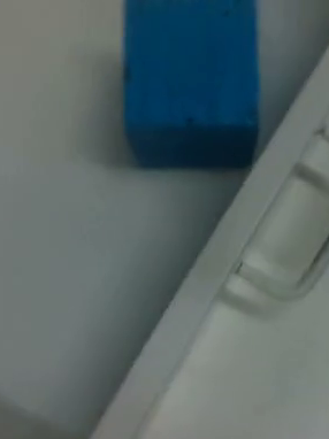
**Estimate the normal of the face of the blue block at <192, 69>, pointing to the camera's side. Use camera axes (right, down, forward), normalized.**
(-0.11, -0.25, -0.96)

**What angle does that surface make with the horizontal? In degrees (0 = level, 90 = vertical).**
4°

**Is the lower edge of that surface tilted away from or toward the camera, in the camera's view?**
toward

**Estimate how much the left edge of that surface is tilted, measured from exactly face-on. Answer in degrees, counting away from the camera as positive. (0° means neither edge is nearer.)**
4

